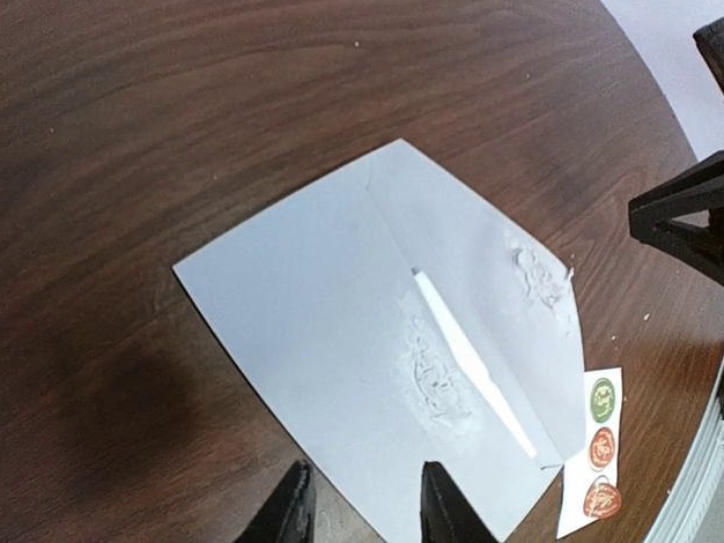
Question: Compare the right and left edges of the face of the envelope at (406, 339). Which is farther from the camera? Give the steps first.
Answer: Normal (right, down, forward): (0.37, -0.20, -0.91)
Result: The right edge.

